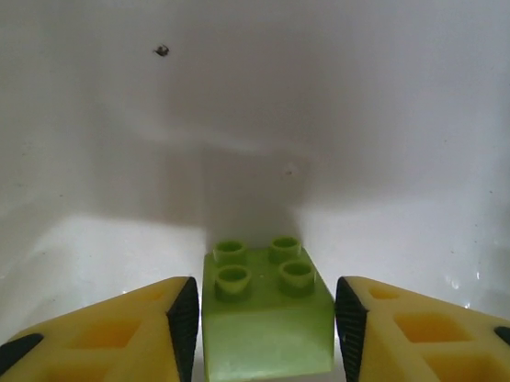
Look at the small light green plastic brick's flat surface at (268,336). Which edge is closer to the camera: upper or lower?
the upper edge
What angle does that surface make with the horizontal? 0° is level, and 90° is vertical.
5°
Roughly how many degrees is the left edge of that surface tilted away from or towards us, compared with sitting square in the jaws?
6° towards us
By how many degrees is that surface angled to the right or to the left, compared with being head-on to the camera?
8° to the right
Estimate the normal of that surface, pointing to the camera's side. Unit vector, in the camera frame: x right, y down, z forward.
(0.08, 0.25, -0.97)
